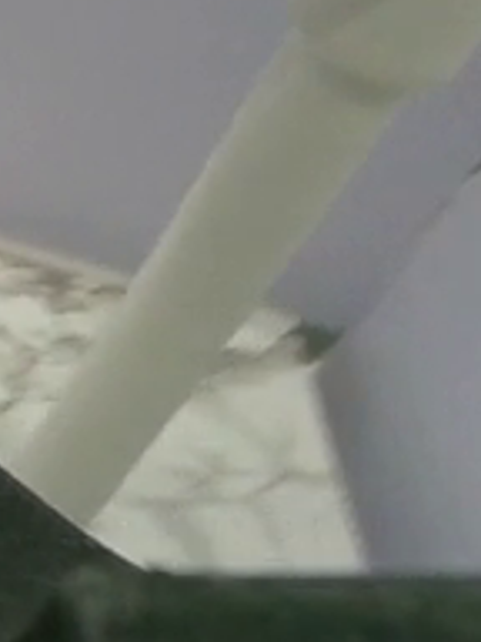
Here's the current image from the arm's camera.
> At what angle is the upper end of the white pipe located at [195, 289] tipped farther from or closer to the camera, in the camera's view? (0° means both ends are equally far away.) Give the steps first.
Ends: upper [346, 70]; lower [47, 499]
Axis, lower to upper (right, down, forward): x=0.46, y=-0.63, z=-0.63
Result: Closer to the camera by 41 degrees
